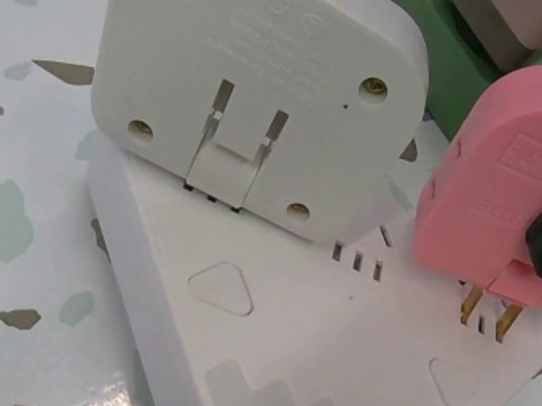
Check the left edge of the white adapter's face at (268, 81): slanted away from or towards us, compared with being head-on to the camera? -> away
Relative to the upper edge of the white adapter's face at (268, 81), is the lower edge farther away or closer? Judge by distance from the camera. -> farther away
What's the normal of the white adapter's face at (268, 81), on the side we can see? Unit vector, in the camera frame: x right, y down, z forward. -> [-0.20, 0.62, -0.76]
